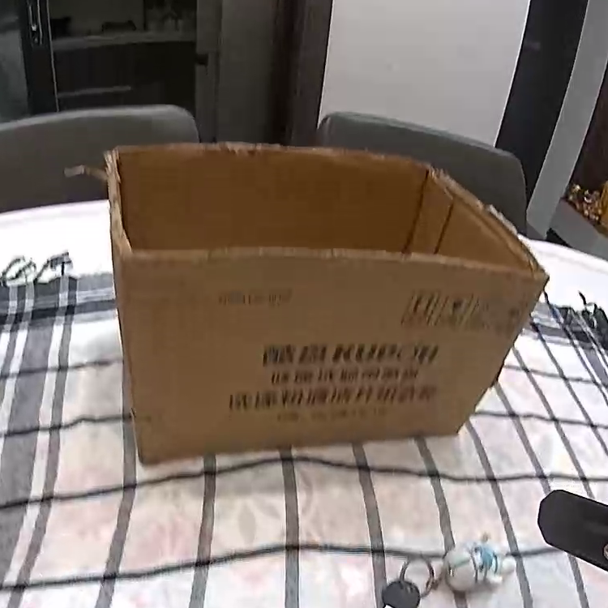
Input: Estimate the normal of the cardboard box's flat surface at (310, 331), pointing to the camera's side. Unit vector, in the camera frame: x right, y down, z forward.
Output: (0.27, 0.61, -0.75)
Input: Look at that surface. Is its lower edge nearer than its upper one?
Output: No.
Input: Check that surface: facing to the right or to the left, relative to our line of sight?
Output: Right.
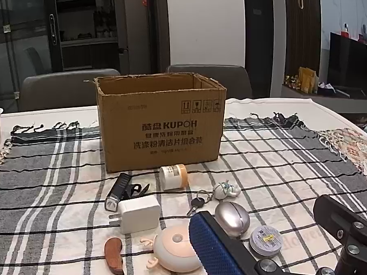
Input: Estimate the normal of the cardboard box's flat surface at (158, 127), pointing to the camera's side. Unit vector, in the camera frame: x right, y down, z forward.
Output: (0.35, 0.45, -0.82)
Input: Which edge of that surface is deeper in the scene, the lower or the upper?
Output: Lower.
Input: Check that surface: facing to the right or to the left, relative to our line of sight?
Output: Right.
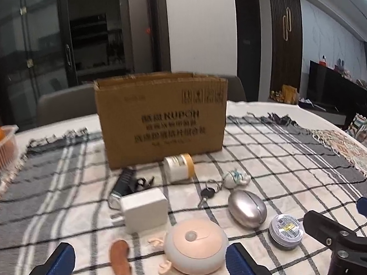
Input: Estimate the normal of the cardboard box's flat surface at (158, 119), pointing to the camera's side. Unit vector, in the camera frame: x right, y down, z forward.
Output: (0.37, 0.41, -0.83)
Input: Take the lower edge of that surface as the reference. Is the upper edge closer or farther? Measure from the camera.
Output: Closer.
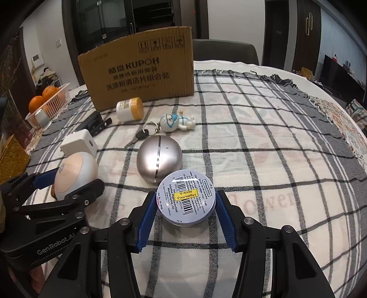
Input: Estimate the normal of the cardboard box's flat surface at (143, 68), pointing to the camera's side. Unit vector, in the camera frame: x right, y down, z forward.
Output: (0.07, 0.75, -0.65)
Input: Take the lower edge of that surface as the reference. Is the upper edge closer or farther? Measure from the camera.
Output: Closer.
